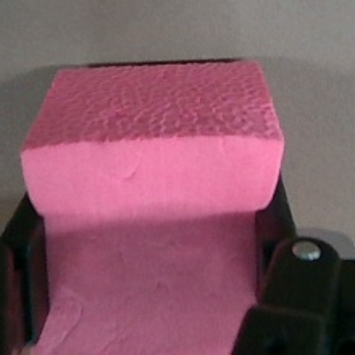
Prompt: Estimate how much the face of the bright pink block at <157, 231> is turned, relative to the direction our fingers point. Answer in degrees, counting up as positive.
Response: 0

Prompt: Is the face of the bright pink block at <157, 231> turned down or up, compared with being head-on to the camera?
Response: down

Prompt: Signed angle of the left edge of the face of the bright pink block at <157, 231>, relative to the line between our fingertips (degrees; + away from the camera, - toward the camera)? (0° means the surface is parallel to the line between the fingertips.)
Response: -1

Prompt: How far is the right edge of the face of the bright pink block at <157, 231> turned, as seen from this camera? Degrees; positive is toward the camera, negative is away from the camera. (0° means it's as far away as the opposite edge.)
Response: 2

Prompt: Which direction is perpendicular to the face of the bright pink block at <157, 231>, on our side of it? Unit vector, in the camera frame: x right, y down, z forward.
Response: [0.00, 0.43, -0.90]

